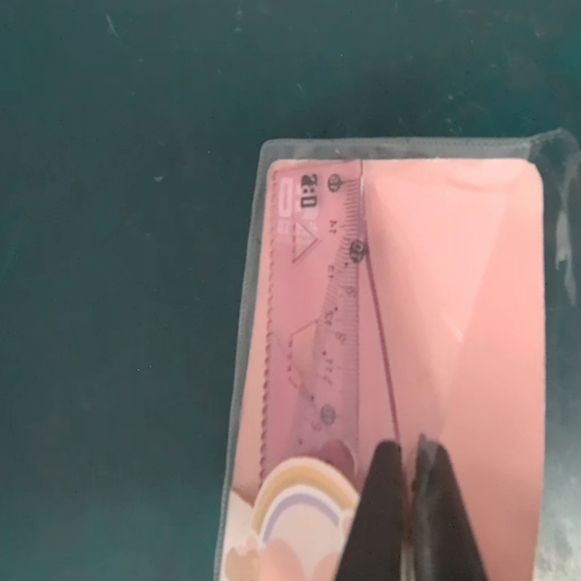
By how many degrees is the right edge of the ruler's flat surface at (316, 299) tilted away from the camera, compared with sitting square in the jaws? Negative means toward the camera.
-10
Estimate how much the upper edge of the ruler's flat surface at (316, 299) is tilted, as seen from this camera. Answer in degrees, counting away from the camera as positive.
1
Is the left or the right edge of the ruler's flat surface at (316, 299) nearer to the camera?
right
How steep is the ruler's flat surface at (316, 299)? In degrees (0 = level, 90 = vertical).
10°
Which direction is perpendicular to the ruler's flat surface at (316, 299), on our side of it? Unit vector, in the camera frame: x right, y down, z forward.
(-0.39, -0.03, -0.92)
